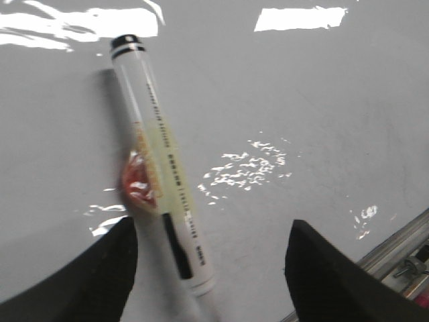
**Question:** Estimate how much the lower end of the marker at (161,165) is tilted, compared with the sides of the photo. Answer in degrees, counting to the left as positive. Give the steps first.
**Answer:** Ends: lower (202,295); upper (120,36)
Result: -17

